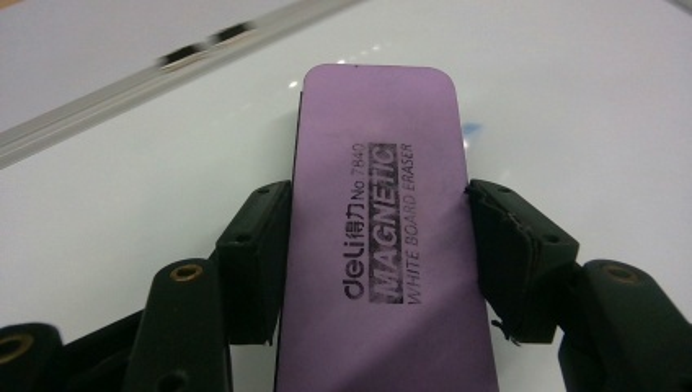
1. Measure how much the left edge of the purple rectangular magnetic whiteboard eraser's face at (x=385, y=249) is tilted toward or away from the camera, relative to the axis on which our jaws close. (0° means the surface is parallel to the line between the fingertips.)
2 degrees toward the camera.
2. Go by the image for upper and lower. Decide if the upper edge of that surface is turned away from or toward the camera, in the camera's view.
Away from the camera.
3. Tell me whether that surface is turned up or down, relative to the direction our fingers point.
Up.
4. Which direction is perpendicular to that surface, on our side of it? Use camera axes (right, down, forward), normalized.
[0.04, -0.42, -0.91]
